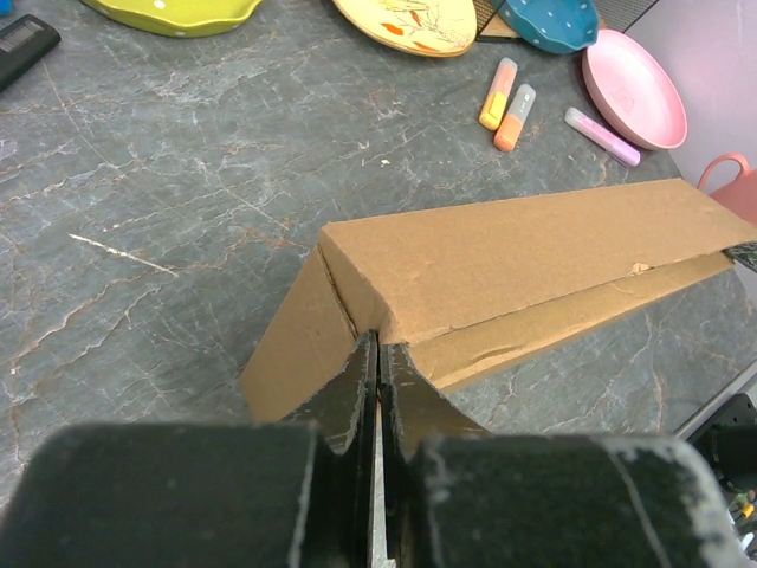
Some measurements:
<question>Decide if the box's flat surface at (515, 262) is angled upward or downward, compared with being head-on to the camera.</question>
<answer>upward</answer>
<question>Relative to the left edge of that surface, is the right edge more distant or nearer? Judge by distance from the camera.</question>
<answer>more distant</answer>
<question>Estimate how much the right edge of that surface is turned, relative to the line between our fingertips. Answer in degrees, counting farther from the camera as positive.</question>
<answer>16</answer>
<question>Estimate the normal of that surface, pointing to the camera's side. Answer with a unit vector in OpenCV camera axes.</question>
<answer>(0.26, -0.68, -0.69)</answer>
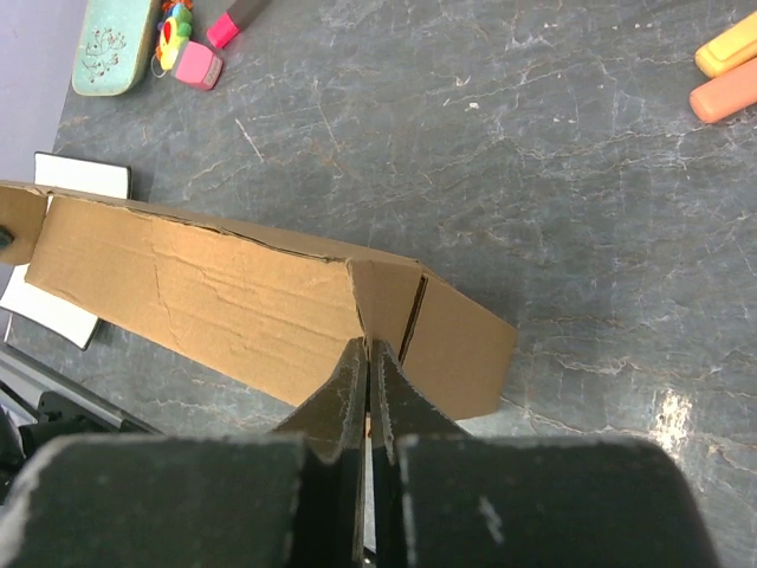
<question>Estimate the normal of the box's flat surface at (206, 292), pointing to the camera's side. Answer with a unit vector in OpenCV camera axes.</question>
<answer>(-0.49, -0.13, -0.86)</answer>
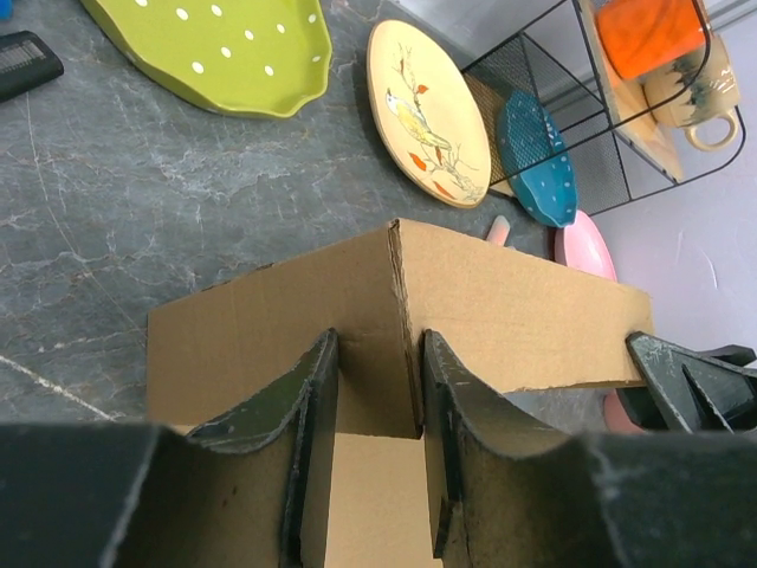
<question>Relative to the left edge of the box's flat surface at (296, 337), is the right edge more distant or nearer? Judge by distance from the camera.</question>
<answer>nearer</answer>
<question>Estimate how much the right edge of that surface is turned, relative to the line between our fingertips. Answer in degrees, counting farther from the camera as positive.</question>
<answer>-41</answer>
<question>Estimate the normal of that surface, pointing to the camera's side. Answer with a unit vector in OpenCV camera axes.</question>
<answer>(-0.67, -0.05, -0.74)</answer>
